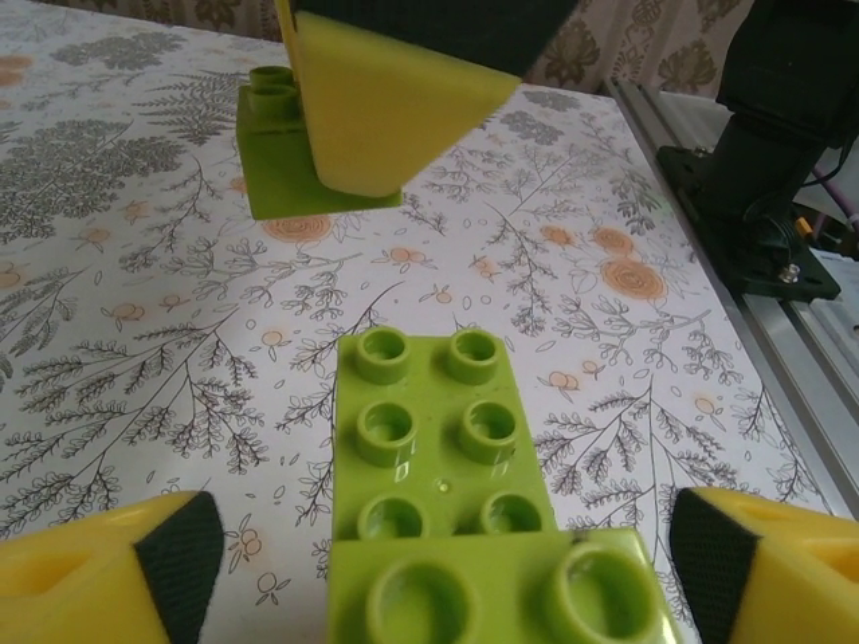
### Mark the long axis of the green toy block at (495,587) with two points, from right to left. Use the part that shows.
(672,587) and (328,586)

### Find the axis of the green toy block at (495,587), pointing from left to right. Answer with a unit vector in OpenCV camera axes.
x=1.00, y=0.04, z=0.05

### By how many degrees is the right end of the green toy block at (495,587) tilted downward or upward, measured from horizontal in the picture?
0°

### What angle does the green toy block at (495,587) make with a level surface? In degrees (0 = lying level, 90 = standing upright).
4°

